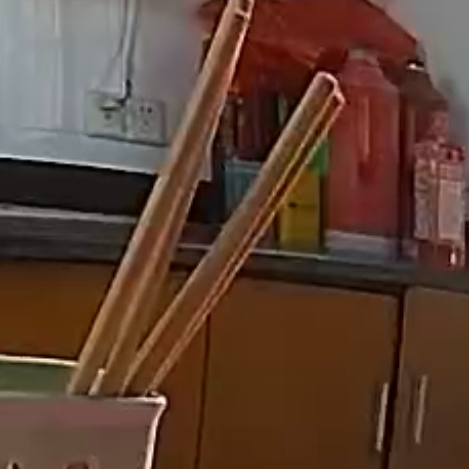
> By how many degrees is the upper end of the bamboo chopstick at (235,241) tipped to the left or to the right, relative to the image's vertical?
33 degrees to the right.
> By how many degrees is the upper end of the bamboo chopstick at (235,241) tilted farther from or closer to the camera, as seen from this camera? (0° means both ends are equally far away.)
0 degrees.
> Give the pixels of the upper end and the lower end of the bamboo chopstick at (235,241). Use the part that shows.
(337,79) and (127,401)
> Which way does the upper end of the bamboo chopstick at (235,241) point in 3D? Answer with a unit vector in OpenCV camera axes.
(0.58, -0.82, 0.00)
